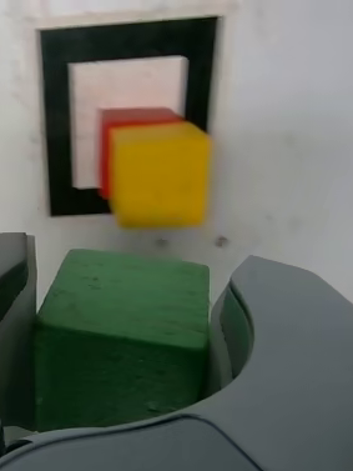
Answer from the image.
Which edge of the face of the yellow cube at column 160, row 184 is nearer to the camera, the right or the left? Left.
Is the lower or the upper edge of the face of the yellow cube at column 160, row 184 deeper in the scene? Lower.
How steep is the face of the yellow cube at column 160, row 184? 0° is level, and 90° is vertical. 2°.
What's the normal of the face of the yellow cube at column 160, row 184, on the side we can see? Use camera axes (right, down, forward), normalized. [0.20, 0.34, -0.92]
